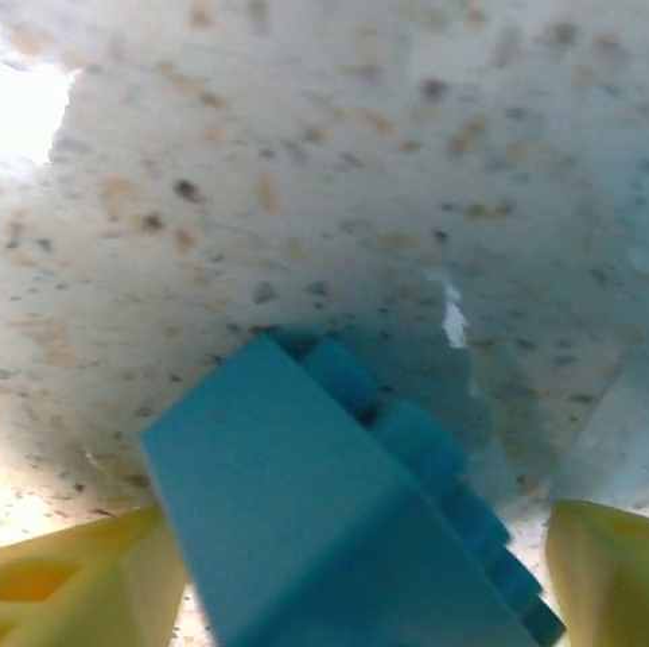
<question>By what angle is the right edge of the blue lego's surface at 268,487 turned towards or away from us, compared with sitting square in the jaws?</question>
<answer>23° towards us</answer>
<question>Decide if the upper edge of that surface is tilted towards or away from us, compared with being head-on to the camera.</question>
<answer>Away from us</answer>
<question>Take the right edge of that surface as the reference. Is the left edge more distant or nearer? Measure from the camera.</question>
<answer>More distant</answer>
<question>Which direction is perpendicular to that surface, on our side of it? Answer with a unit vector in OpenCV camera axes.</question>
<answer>(-0.44, -0.67, -0.60)</answer>
